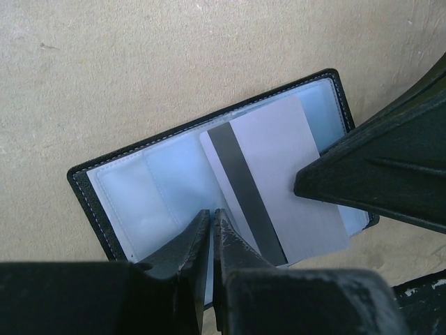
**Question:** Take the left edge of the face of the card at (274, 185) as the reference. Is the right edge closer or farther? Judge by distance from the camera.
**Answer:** farther

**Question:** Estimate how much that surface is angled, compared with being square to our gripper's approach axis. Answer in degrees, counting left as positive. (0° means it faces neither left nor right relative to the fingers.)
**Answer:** -9

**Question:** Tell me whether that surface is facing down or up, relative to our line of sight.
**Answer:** down

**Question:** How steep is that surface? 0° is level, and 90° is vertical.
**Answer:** 5°

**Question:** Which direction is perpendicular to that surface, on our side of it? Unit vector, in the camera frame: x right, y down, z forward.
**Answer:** x=0.12, y=0.09, z=-0.99

